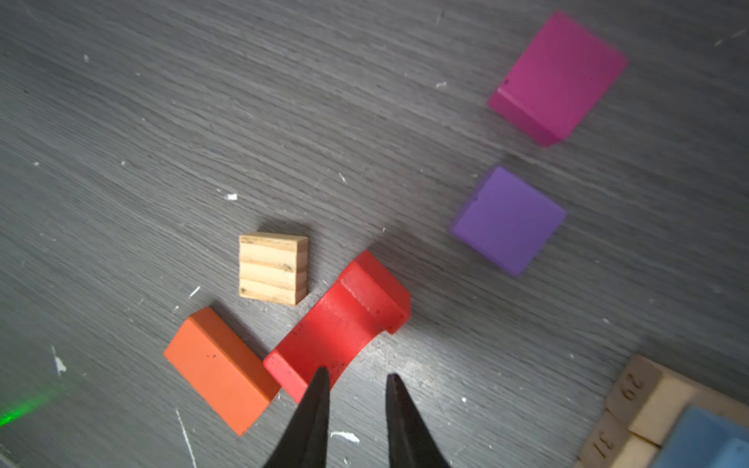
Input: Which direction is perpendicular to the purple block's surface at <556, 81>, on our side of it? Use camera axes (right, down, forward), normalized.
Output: x=-0.16, y=0.10, z=-0.98
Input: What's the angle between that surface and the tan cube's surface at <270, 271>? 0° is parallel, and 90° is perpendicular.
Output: 1 degree
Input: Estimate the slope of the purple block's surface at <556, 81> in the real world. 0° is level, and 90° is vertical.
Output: 1 degree
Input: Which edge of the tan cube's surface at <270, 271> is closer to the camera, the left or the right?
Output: the right edge
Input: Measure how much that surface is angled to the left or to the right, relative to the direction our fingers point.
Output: to the left by 13 degrees
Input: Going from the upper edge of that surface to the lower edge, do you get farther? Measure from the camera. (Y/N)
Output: Y
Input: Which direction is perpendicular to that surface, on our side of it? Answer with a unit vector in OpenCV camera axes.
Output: x=-0.15, y=0.11, z=-0.98
